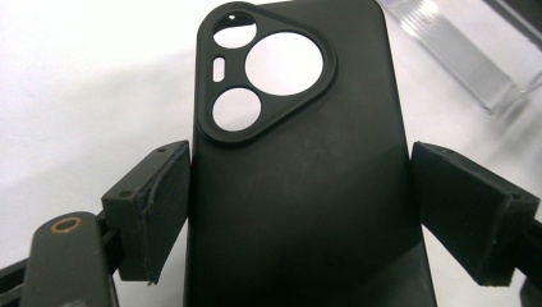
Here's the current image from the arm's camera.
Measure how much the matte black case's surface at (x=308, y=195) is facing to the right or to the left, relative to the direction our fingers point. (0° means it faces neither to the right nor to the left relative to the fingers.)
to the left by 3 degrees

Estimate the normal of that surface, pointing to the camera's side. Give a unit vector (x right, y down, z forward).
[-0.05, -0.25, -0.97]

